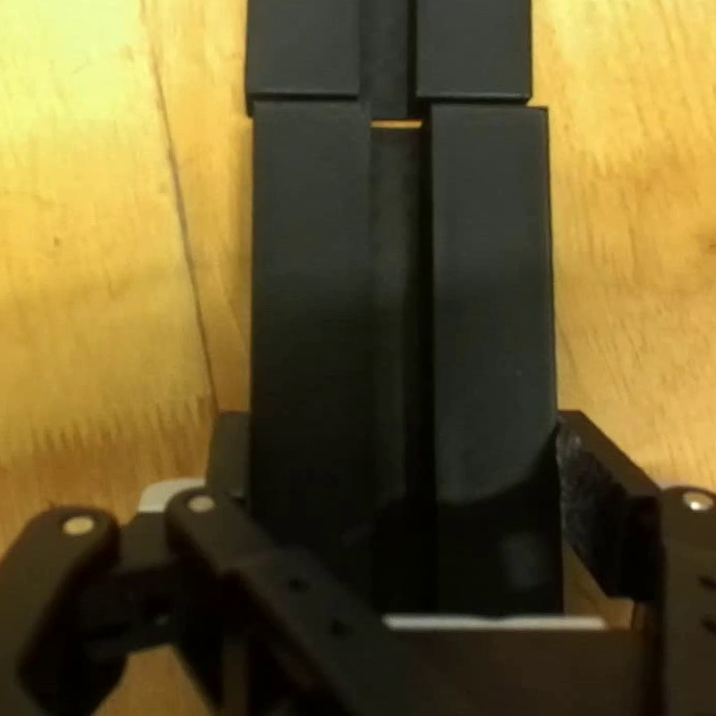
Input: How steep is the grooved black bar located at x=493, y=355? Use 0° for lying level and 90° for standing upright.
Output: 0 degrees
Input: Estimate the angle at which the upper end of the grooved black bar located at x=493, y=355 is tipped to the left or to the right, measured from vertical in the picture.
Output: Left by 3 degrees
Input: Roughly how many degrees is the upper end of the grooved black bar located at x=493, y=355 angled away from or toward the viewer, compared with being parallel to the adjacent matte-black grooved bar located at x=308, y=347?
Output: 0 degrees
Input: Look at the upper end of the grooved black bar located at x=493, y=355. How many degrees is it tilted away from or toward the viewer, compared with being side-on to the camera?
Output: Away by 7 degrees
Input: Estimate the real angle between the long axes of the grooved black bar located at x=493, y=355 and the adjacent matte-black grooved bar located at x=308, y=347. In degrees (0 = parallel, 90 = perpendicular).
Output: 1 degree
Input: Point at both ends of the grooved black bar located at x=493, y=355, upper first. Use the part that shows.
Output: x=481, y=99 and x=505, y=615
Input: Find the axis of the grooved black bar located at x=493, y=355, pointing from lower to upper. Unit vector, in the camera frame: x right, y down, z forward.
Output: [-0.02, -0.99, 0.11]
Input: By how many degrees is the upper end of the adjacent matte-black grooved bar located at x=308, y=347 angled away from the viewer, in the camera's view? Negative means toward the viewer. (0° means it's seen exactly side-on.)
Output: 8
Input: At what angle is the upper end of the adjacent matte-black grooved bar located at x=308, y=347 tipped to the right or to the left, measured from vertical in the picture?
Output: Left by 2 degrees
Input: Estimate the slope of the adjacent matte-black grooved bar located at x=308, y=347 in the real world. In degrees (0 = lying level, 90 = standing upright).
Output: 0 degrees
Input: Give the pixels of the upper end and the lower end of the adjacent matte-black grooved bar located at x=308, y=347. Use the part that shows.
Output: x=302, y=98 and x=315, y=596
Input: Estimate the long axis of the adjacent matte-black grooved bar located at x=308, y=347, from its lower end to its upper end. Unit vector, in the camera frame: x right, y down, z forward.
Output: [-0.03, -0.99, 0.10]
